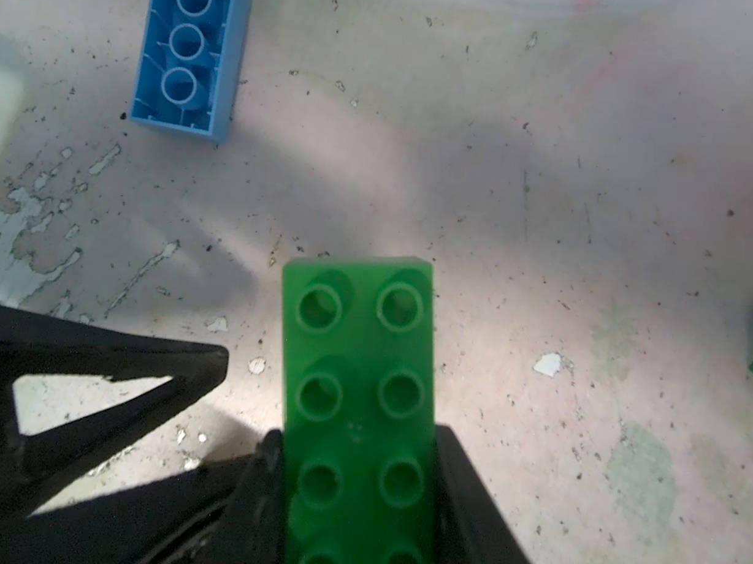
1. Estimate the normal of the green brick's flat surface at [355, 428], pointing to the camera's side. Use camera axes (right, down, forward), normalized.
(0.05, 0.18, -0.98)
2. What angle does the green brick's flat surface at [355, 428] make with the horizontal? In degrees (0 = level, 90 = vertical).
4°
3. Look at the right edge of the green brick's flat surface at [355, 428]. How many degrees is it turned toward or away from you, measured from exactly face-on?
0°
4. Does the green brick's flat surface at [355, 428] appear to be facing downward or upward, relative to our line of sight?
downward
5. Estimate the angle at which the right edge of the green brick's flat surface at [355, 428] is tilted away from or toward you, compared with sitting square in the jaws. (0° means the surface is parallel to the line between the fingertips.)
0°
